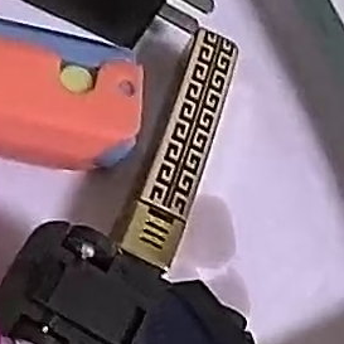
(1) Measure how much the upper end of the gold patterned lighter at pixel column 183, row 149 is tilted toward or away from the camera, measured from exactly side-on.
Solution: away from the camera by 32°
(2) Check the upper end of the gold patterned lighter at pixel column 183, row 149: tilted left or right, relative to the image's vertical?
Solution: right
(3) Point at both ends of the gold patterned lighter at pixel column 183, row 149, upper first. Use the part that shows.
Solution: column 219, row 32 and column 140, row 263
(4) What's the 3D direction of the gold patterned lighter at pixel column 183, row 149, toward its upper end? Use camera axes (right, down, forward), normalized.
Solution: (0.29, -0.82, 0.49)
